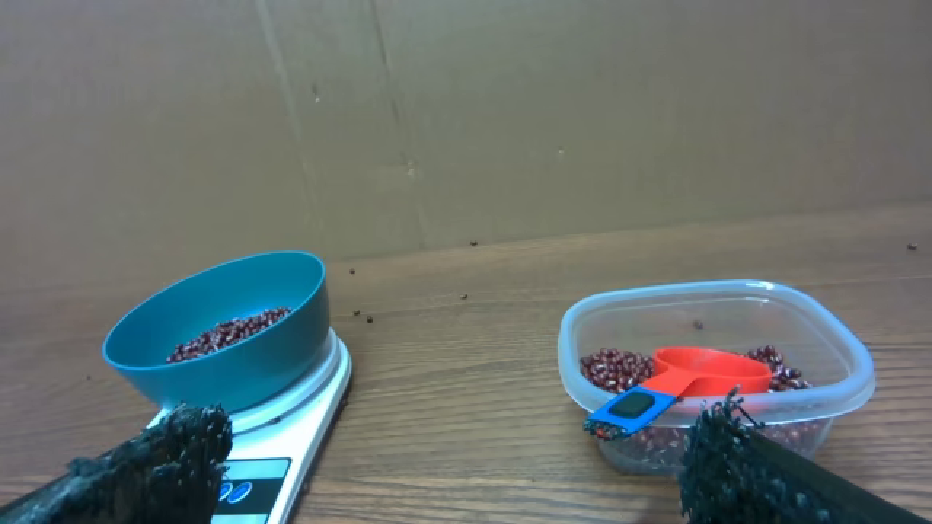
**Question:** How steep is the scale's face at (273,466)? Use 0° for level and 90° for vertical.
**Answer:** 6°

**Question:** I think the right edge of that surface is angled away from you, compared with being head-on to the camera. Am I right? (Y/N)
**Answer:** N

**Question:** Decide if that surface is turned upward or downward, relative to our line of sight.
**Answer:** up

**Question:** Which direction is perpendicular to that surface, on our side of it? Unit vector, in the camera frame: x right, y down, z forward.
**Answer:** (-0.16, -0.84, -0.52)

